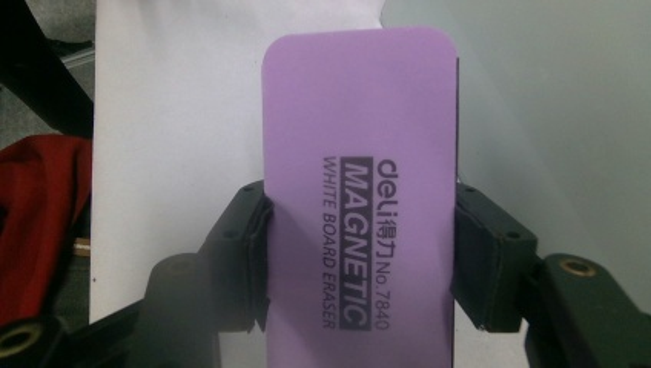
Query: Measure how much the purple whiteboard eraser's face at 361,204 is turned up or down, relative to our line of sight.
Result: 6 degrees down.
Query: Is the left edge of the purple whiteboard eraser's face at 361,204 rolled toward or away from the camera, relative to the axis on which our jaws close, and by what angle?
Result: 9 degrees away from the camera.
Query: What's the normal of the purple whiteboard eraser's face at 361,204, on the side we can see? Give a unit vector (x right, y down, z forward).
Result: [-0.16, 0.04, -0.99]
